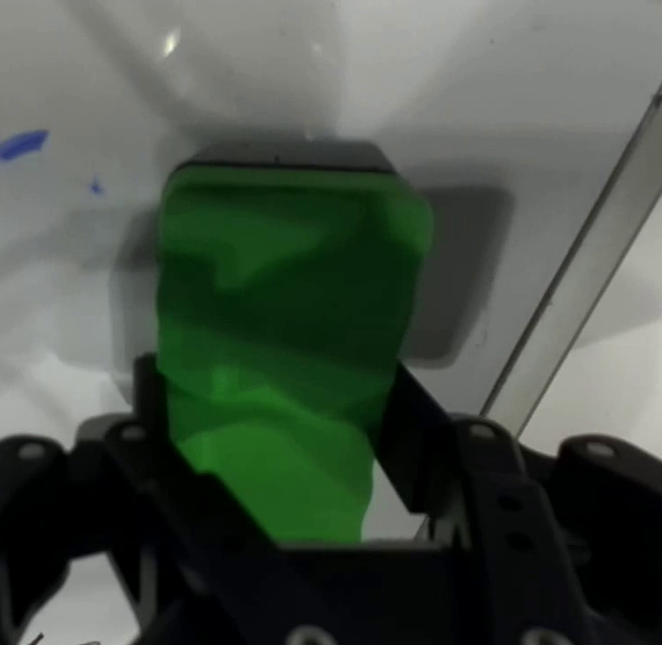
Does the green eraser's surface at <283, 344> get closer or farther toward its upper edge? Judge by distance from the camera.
closer
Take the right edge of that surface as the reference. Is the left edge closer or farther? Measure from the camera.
closer
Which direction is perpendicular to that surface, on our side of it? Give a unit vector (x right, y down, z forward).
(0.21, 0.38, -0.90)
